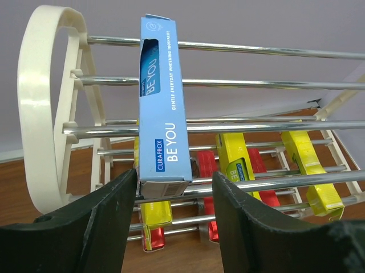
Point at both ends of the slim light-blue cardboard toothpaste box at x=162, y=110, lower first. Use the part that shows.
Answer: x=167, y=196 and x=156, y=15
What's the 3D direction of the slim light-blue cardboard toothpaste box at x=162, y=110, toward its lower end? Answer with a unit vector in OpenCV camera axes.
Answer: x=0.09, y=0.86, z=-0.50
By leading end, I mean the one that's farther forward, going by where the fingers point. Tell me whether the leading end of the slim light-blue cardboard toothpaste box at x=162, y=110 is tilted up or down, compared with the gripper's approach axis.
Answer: up
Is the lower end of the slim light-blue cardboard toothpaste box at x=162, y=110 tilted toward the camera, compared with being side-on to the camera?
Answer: yes
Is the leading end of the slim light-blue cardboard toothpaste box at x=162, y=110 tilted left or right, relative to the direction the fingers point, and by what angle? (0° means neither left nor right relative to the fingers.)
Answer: 6 degrees left
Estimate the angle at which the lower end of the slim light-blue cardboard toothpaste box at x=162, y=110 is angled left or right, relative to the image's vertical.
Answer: 3 degrees right
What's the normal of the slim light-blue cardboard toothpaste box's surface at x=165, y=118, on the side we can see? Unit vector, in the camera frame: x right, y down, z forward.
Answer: x=0.18, y=-0.49, z=-0.85
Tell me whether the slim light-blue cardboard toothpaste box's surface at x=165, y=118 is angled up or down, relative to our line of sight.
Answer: up
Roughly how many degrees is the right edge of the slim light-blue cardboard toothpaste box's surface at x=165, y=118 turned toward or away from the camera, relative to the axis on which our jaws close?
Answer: 10 degrees away
